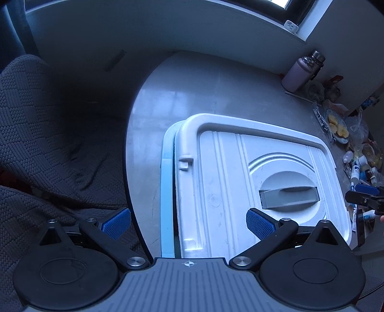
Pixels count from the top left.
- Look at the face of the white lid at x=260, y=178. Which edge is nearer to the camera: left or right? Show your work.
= Normal (right, down, forward): (0.26, -0.47, -0.84)
Result: Left
